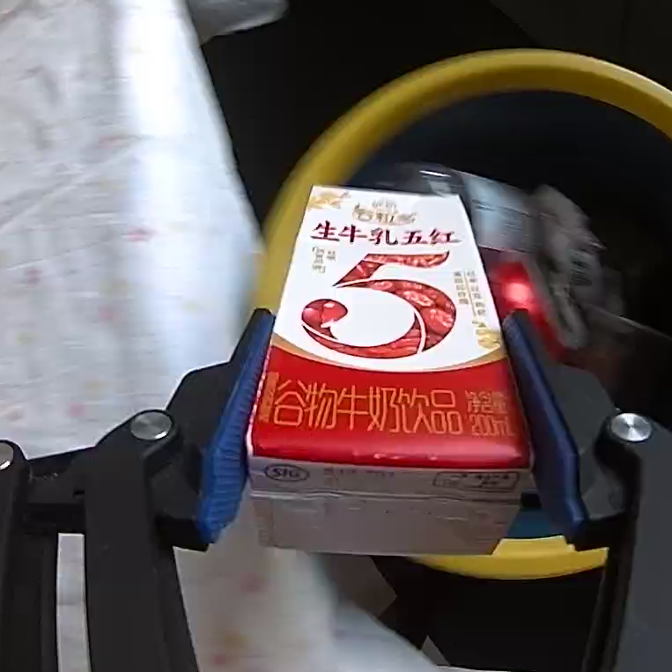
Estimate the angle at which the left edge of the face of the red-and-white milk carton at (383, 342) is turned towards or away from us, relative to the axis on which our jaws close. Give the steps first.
Normal (right, down, forward): (0.00, -0.71, -0.71)
Line between the fingertips: (1.00, 0.01, -0.09)
Result: towards us by 3 deg

